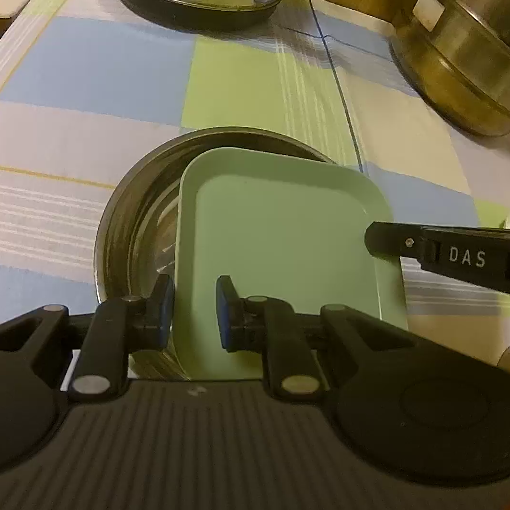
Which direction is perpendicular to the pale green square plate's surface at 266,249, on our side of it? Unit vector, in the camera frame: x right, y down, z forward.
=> x=0.34, y=-0.34, z=-0.88
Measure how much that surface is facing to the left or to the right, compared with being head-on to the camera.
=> 23° right.
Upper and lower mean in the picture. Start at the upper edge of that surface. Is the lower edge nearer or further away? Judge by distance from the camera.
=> Nearer.
